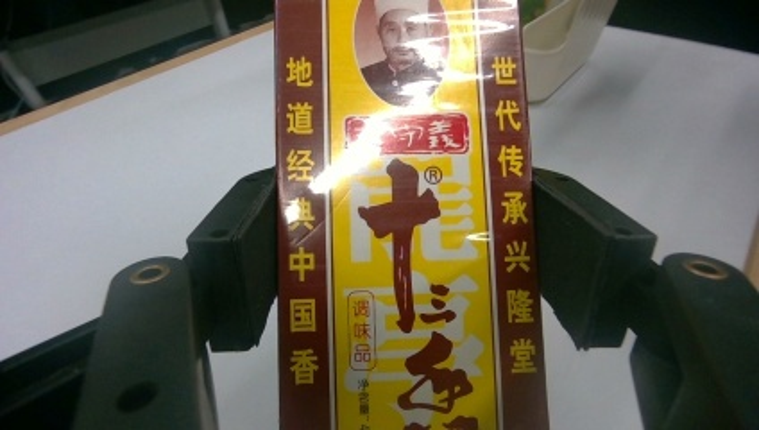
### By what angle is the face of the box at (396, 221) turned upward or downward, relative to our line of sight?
5° upward.

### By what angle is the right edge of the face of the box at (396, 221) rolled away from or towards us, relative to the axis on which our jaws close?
2° away from us.

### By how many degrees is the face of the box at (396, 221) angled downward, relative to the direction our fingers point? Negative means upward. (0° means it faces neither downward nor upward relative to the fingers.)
-24

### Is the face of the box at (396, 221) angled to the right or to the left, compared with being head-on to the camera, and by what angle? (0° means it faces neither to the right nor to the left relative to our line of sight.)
5° to the right.

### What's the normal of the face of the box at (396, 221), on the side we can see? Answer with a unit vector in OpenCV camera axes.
(0.04, -0.11, -0.99)

